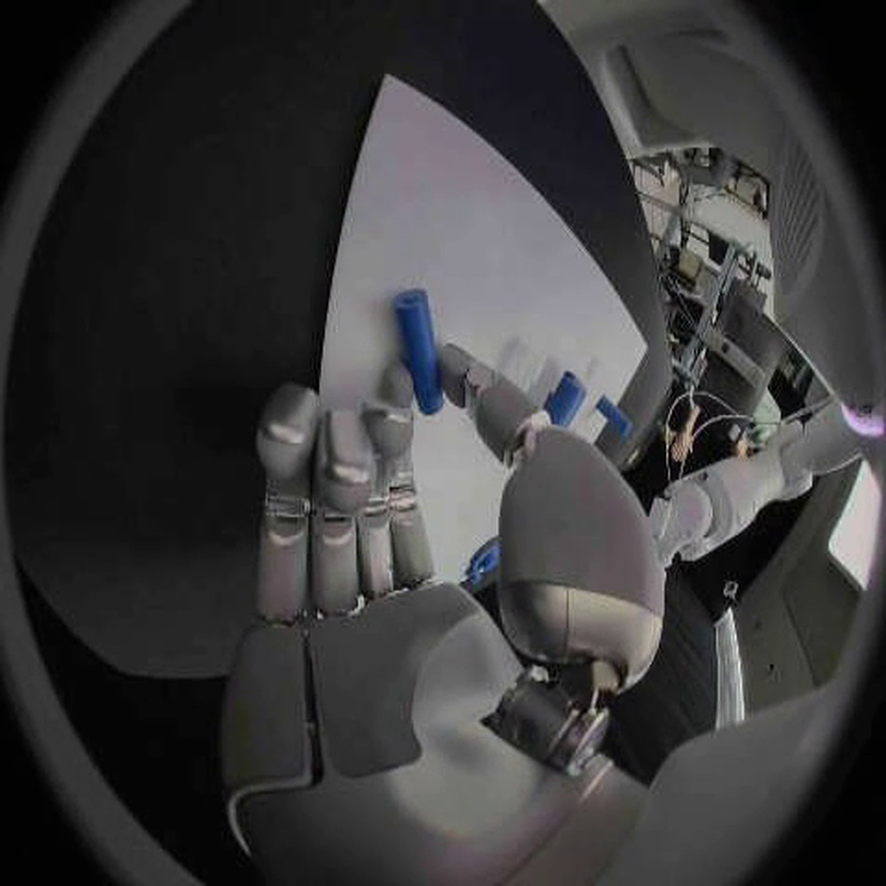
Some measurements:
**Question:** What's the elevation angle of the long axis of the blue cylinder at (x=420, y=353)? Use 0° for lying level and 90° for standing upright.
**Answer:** 5 deg.

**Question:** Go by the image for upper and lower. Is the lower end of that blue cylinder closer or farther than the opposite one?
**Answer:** Farther.

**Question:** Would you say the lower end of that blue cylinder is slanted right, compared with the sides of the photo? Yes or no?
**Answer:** Yes.

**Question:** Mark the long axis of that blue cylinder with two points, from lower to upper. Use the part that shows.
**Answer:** (x=432, y=413) and (x=408, y=291)

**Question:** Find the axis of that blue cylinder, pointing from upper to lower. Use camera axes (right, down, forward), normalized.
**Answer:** [0.12, 0.55, 0.83]

